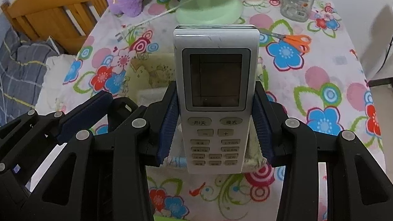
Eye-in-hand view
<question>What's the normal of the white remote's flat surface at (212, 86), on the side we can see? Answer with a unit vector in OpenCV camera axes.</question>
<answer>[-0.07, 0.62, -0.78]</answer>
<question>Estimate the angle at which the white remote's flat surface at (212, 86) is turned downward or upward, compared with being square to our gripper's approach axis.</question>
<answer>Downward by 2 degrees.</answer>
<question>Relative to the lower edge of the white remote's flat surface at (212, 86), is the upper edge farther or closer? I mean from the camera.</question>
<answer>Closer.</answer>
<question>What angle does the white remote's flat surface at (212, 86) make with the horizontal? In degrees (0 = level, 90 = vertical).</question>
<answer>60 degrees.</answer>
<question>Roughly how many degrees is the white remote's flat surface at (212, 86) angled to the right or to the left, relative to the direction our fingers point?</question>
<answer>To the right by 1 degree.</answer>
